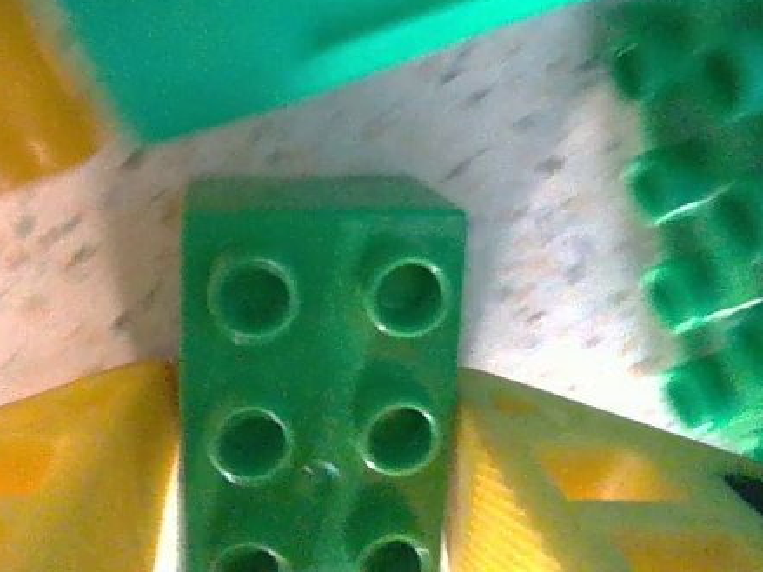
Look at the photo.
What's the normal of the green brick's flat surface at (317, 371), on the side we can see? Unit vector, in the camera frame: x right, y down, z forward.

x=0.16, y=0.35, z=-0.92

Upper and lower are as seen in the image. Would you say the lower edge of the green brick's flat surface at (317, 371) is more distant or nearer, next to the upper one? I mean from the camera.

more distant

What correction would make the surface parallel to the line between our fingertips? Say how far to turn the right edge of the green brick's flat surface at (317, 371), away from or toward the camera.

turn it toward the camera by 3 deg

